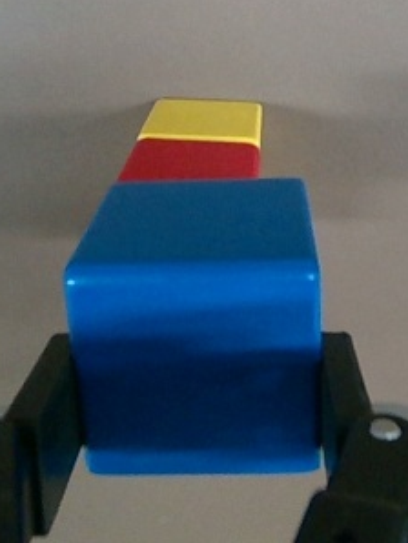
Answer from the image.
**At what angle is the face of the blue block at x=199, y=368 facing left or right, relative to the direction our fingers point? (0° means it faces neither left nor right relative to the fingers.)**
Left by 2°.

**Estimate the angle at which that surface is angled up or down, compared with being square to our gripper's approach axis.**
Down by 5°.

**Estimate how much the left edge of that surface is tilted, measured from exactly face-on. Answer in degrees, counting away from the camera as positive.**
6

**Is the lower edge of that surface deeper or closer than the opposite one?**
Deeper.

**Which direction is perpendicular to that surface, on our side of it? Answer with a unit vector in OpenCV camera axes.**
[-0.08, 0.42, -0.90]

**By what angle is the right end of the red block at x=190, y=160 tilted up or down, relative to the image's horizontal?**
Down by 1°.

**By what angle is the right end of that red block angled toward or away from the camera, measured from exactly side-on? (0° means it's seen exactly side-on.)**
Toward the camera by 6°.

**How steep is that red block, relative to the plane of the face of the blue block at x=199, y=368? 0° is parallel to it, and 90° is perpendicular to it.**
0°.

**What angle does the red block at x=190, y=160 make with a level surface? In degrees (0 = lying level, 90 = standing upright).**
1°.

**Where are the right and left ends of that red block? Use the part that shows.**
x=259, y=161 and x=119, y=159

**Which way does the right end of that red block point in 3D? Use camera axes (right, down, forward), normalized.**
[1.00, 0.03, -0.08]

